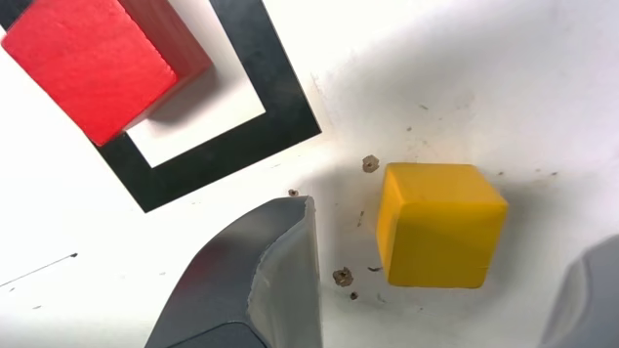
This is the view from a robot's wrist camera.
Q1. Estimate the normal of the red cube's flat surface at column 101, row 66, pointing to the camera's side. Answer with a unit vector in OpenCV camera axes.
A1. (-0.02, 0.37, -0.93)

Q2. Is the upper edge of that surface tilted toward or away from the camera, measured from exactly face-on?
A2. Toward the camera

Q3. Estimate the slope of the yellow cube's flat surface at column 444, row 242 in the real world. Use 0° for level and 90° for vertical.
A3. 2°

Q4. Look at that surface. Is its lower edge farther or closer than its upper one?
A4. Farther

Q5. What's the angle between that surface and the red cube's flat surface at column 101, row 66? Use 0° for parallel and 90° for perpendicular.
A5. 3°

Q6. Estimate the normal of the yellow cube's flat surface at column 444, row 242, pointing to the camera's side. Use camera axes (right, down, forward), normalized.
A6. (-0.05, 0.34, -0.94)

